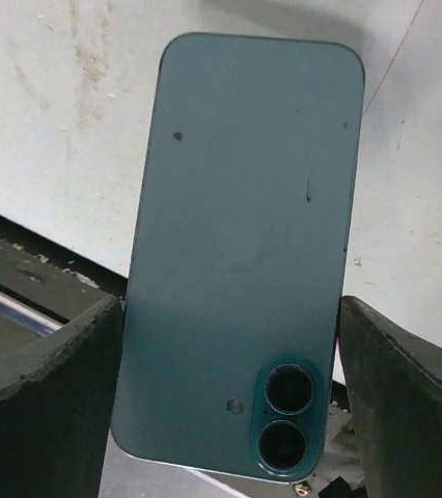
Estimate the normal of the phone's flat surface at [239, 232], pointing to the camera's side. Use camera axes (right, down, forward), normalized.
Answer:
(-0.02, -0.10, -1.00)
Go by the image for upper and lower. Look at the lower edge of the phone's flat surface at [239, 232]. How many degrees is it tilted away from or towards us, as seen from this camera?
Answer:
8 degrees towards.
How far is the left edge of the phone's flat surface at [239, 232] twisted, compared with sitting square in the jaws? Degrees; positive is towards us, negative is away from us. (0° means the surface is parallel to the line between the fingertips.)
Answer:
1
